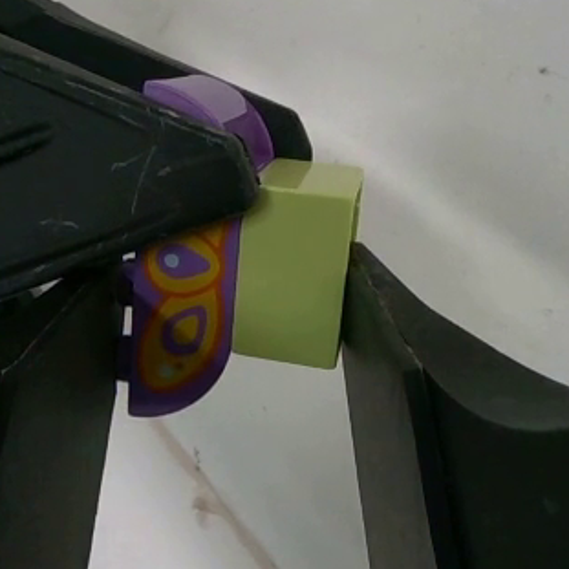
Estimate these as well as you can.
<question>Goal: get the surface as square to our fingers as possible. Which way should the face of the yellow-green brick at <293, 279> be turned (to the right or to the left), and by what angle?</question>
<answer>Turn it right by 11°</answer>
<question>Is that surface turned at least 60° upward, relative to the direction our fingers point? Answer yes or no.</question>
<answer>No</answer>
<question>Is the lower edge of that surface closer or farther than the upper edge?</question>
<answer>Farther</answer>
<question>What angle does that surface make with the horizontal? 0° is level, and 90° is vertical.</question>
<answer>36°</answer>
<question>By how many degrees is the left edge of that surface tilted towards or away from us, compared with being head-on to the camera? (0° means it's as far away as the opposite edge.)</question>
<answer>Away by 6°</answer>
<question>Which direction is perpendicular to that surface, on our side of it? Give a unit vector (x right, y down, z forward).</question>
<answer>[-0.11, 0.33, -0.94]</answer>
